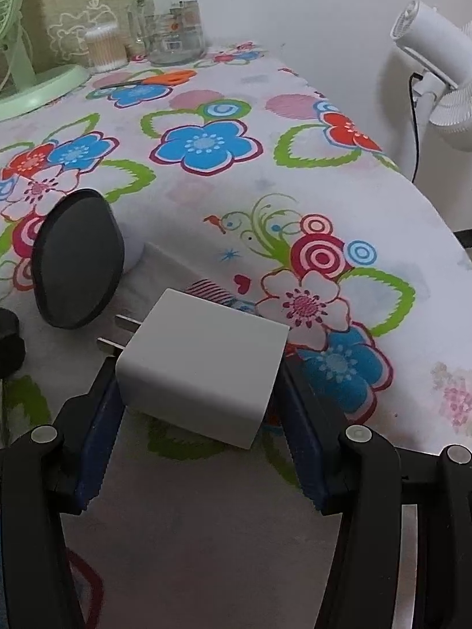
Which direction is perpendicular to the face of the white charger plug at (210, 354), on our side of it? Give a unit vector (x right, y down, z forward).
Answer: [0.11, -0.66, -0.74]
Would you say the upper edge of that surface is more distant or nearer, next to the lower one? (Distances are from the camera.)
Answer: More distant
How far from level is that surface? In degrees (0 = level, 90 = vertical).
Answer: 12°
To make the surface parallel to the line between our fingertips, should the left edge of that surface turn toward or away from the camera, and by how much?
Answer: Turn it 2° away from the camera
